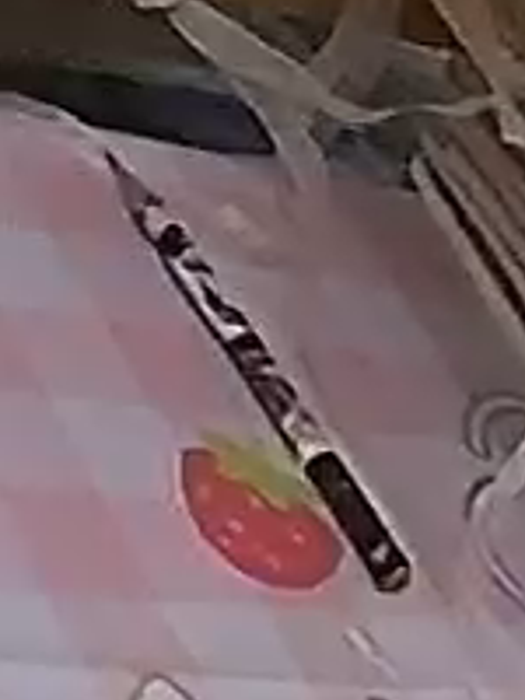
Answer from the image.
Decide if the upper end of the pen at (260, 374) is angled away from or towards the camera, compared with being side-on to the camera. Away from the camera
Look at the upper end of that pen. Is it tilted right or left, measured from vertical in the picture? Left
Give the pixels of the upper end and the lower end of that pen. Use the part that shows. (106, 158) and (406, 593)
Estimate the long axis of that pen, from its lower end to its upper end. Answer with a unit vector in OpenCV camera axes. [-0.52, -0.68, 0.52]
